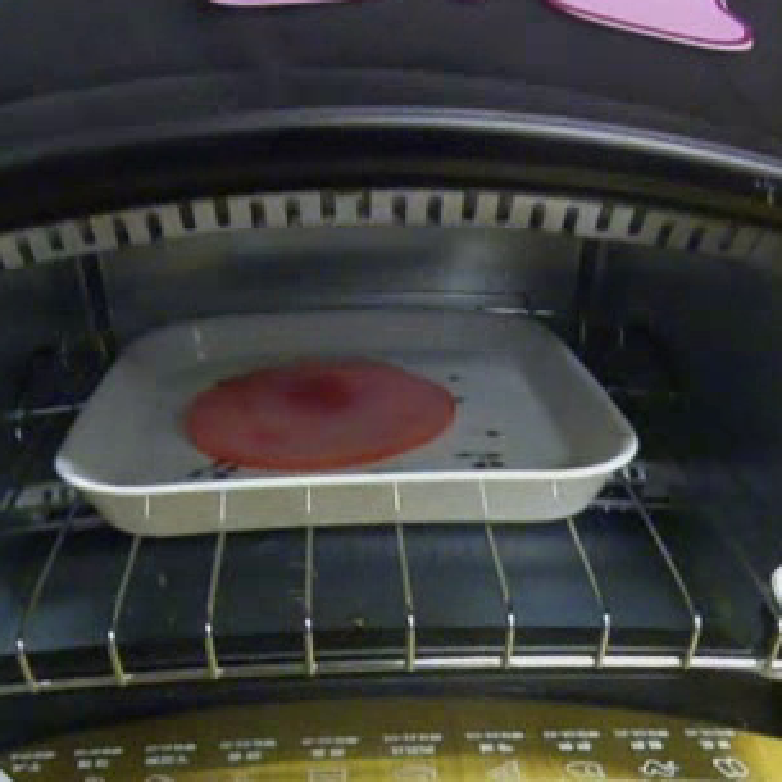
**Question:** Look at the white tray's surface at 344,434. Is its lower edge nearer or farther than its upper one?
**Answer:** Nearer.

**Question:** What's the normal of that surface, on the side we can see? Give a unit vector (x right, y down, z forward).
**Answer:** (-0.02, -0.90, -0.43)

